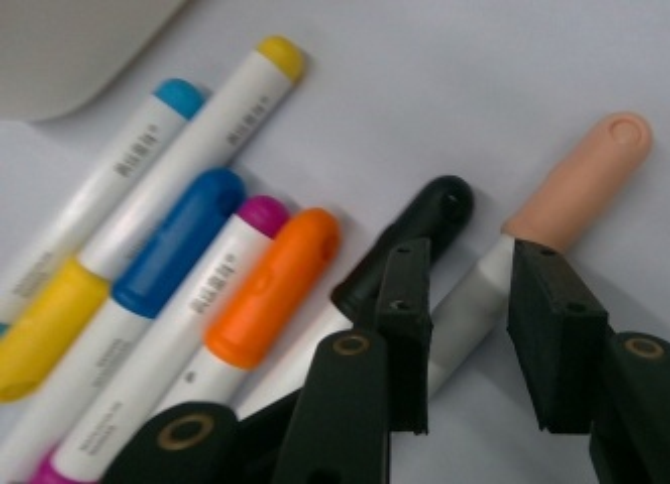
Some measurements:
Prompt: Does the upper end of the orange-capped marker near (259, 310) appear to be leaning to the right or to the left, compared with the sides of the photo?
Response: right

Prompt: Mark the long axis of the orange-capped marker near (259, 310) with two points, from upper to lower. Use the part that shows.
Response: (329, 213) and (177, 424)

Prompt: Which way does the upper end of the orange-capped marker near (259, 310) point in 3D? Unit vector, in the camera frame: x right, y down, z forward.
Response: (0.57, -0.82, -0.02)

